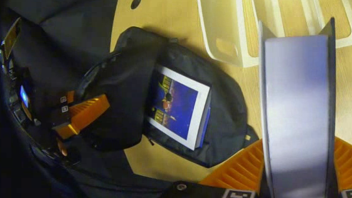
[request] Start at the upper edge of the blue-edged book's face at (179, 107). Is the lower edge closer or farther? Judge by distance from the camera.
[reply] farther
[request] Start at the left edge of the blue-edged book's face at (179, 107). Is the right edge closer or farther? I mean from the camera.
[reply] closer
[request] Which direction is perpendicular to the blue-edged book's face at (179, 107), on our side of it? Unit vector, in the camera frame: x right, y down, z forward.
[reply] [-0.65, 0.11, -0.75]
